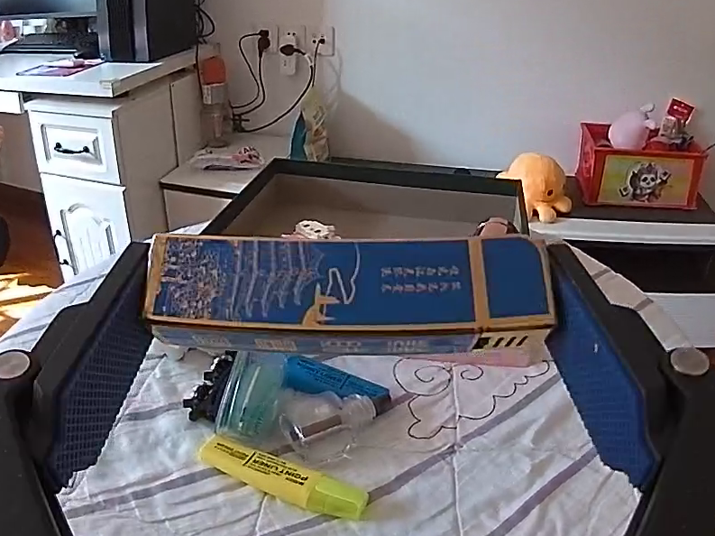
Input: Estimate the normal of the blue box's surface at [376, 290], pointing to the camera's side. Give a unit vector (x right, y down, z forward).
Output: x=0.00, y=-0.46, z=-0.89
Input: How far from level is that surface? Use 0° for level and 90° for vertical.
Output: 31°
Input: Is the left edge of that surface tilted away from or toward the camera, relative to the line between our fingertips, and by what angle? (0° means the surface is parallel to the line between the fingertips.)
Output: away by 1°
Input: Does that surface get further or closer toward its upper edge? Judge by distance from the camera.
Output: further
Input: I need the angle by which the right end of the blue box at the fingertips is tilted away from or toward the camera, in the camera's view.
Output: toward by 1°
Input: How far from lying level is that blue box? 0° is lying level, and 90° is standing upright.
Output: 1°
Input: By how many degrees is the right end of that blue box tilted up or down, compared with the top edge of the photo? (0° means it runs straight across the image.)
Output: 0°
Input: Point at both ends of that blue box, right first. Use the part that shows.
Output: [553, 292] and [145, 288]
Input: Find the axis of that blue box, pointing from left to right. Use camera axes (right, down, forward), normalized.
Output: x=1.00, y=0.01, z=0.00
